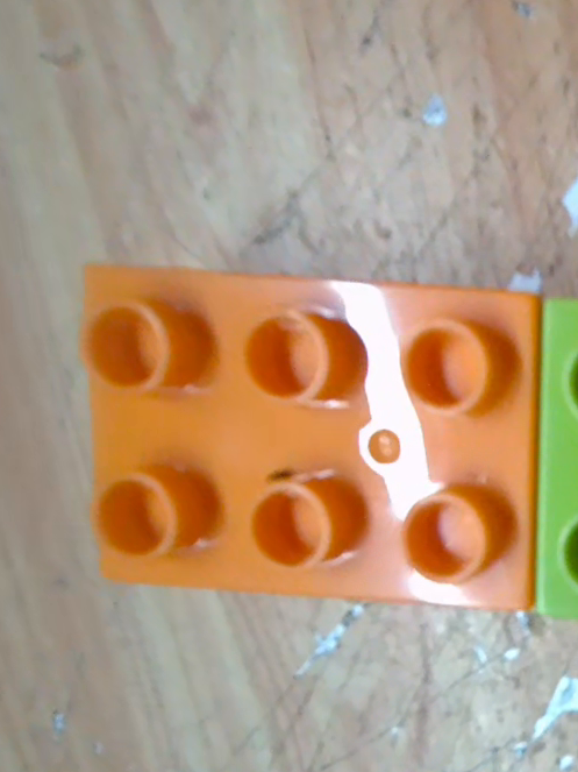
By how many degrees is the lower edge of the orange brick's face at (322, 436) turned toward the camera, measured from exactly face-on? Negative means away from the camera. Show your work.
Normal (right, down, forward): x=-0.54, y=0.02, z=-0.84
Result: -5
